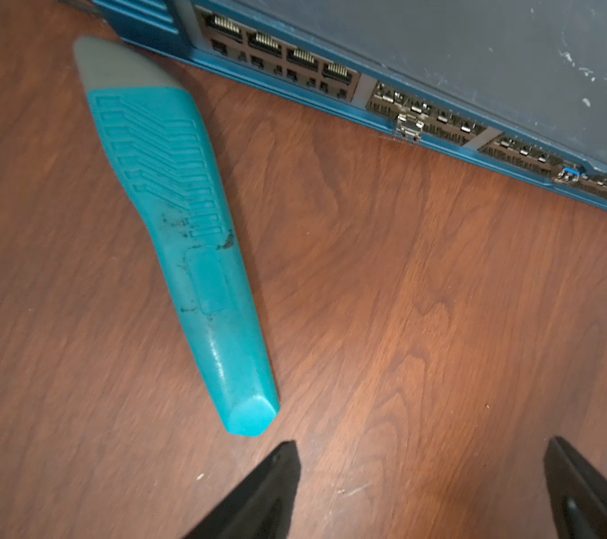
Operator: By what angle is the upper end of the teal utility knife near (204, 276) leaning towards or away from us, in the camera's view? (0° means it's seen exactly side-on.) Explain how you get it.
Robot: Ends: upper (135, 84); lower (261, 433)
Axis, lower to upper (right, down, forward): (-0.28, -0.96, -0.05)
Result: 0 deg
